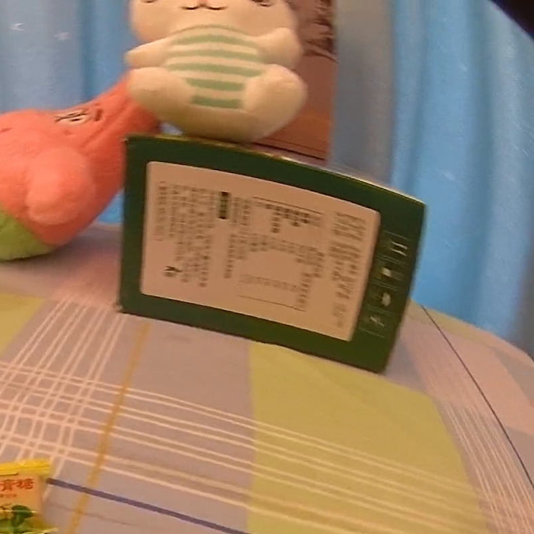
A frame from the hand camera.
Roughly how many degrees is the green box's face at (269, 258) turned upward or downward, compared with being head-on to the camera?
13° downward
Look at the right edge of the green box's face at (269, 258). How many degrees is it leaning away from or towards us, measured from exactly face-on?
4° away from us
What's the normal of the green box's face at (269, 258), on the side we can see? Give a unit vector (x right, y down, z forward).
x=0.06, y=0.24, z=-0.97
